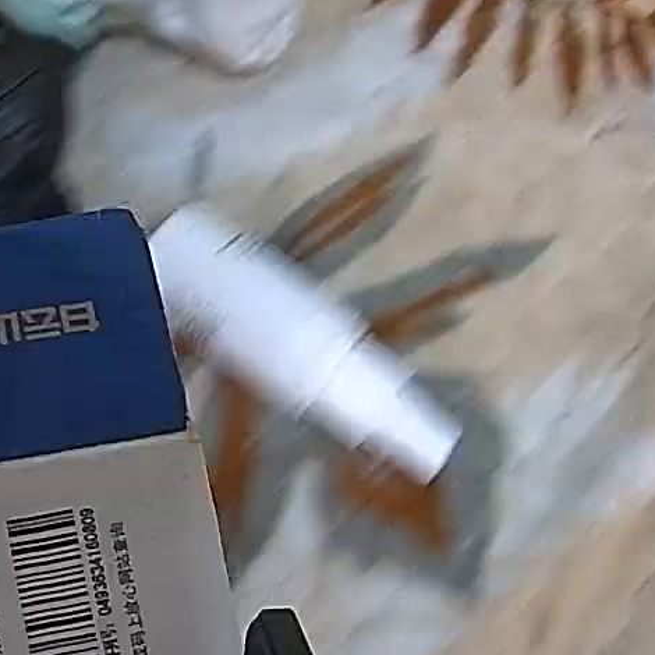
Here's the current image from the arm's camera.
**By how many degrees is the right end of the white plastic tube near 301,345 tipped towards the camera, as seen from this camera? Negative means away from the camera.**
0

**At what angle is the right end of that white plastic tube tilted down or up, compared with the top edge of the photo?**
down by 38 deg

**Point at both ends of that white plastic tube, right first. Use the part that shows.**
448,462 and 152,231

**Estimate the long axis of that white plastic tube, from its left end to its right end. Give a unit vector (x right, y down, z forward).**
x=0.79, y=0.61, z=0.02

